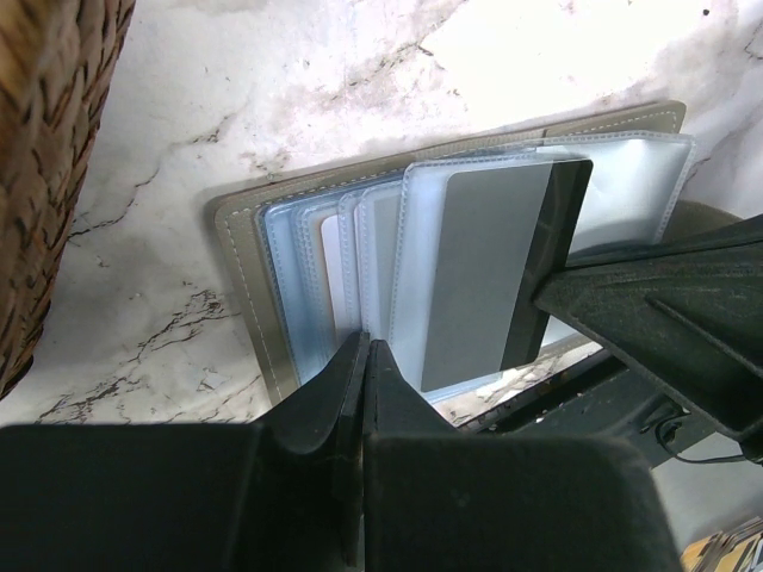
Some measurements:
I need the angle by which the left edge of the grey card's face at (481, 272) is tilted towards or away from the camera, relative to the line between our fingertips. Towards by 23°.
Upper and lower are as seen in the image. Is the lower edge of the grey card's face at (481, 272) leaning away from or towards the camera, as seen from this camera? Away.
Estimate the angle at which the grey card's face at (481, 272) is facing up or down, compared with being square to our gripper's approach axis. Up by 15°.
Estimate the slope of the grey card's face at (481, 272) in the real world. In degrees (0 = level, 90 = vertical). 3°.
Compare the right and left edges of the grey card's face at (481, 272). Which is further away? Right.
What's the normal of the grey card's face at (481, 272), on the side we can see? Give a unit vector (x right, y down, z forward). x=0.38, y=0.52, z=-0.76
